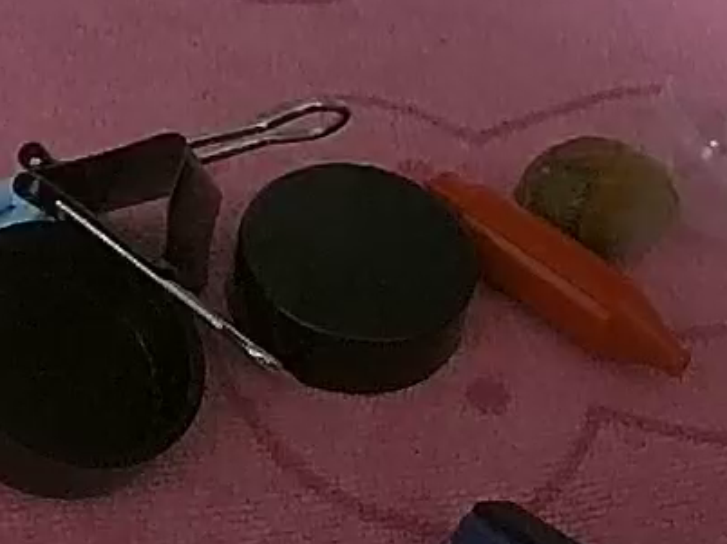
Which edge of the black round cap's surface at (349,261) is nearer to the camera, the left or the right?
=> the left edge
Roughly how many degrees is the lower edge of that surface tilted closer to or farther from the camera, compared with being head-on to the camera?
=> 42° closer to the camera
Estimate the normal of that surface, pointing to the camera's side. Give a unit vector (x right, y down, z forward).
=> [0.16, -0.65, -0.74]
